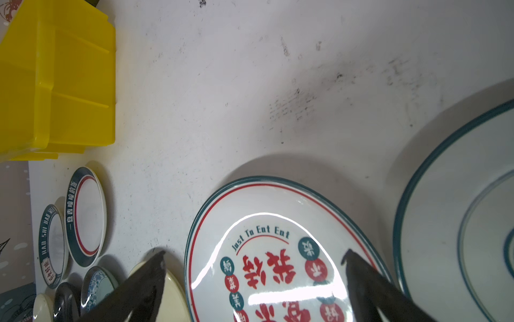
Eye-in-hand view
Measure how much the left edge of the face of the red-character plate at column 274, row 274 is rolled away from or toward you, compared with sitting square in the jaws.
28° away.
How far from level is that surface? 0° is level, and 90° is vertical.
4°.
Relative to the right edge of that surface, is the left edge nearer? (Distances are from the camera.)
No.
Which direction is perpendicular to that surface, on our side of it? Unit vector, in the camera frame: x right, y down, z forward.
(-0.45, 0.04, -0.89)
